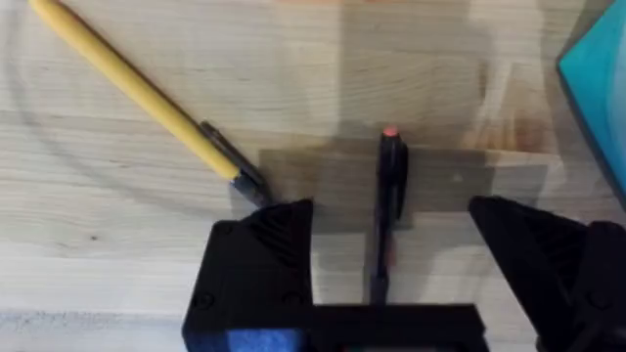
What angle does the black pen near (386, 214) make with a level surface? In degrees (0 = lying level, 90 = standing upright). 2 degrees
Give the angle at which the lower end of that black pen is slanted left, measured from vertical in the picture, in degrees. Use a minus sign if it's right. 6
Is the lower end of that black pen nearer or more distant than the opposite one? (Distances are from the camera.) more distant
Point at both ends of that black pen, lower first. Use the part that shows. (376, 304) and (396, 126)
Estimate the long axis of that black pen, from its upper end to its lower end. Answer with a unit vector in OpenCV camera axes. x=0.01, y=0.87, z=0.49
